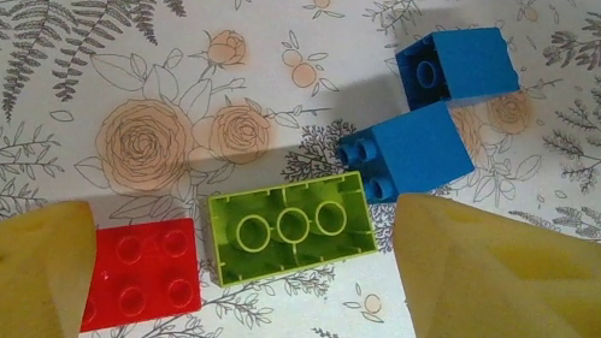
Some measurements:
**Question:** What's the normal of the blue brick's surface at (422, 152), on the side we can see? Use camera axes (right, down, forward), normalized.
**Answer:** (0.36, -0.08, -0.93)

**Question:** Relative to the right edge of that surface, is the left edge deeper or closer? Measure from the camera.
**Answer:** Closer.

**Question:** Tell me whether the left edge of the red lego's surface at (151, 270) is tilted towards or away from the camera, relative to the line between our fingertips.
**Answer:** Towards.

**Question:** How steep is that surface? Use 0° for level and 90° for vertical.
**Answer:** 2°.

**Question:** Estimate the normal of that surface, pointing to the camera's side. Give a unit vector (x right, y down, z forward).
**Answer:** (0.37, -0.14, -0.92)

